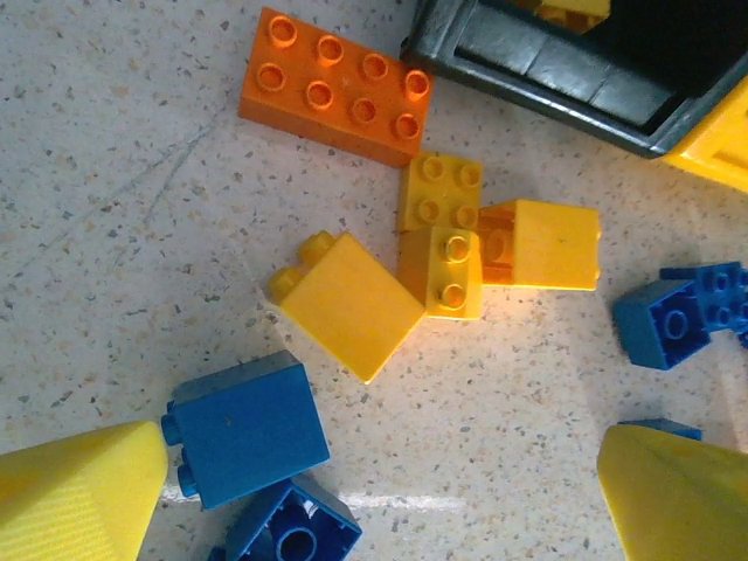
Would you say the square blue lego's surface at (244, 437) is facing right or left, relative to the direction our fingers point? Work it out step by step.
Normal (right, down, forward): [0.30, -0.06, -0.95]
Fingers: [0.02, -0.46, 0.89]
Result: right

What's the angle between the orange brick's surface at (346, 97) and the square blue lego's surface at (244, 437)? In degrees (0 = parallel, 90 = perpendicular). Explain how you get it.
Normal (right, down, forward): [0.32, 0.05, -0.95]
Other normal: [0.30, -0.06, -0.95]
Result: 6 degrees

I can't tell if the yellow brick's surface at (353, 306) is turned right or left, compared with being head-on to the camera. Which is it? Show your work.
Normal (right, down, forward): [0.30, 0.01, -0.95]
Result: right

